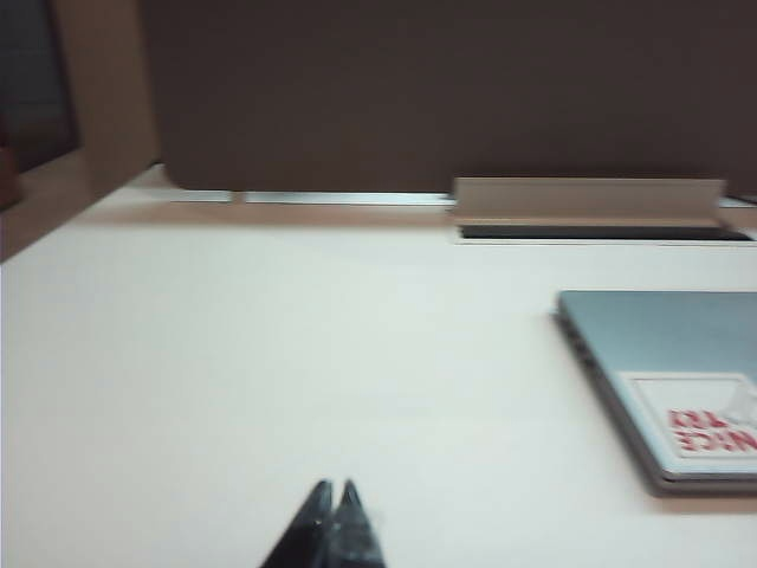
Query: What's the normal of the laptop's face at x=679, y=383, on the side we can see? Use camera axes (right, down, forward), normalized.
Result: x=0.00, y=-0.90, z=-0.44
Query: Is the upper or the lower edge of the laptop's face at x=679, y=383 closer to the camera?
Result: lower
